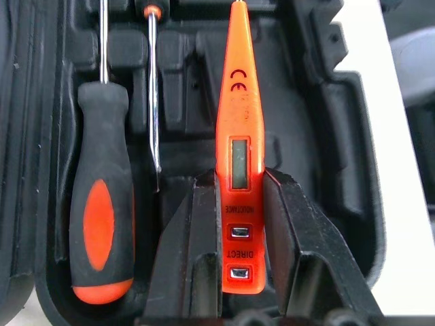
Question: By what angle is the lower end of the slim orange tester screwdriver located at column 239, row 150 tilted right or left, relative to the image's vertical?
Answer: 1 deg right

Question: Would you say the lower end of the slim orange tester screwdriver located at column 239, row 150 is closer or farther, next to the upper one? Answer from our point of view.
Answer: closer

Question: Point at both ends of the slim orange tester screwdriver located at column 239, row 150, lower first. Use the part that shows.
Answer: column 241, row 294 and column 237, row 0

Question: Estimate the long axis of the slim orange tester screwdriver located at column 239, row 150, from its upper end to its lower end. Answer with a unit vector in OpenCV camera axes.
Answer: [0.01, 1.00, -0.08]

